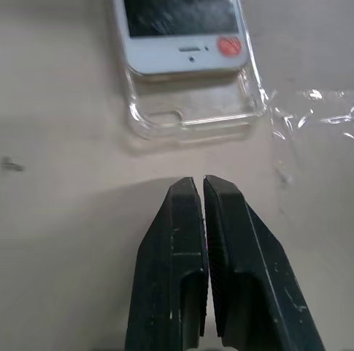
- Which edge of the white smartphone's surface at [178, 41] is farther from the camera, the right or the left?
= right
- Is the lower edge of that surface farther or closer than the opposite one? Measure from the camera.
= closer
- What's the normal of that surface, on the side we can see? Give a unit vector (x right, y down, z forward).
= x=0.21, y=-0.18, z=-0.96
